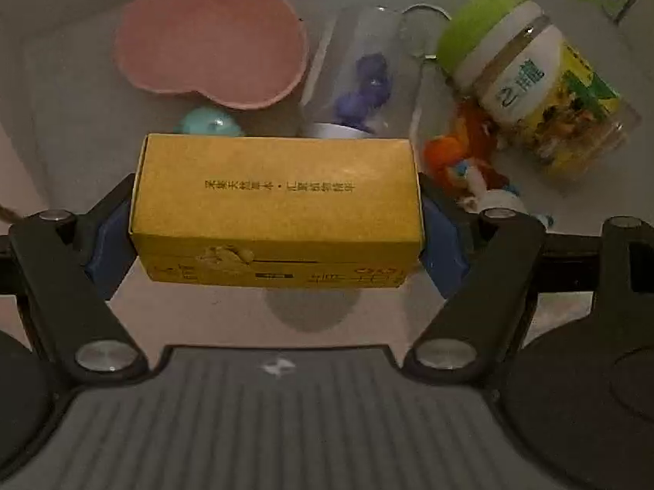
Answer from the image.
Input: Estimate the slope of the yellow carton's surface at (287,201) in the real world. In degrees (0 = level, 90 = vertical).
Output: 16 deg
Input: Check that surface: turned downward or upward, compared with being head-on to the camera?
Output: Up
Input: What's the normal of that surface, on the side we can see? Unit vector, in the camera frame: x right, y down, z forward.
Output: (0.08, -0.43, -0.90)
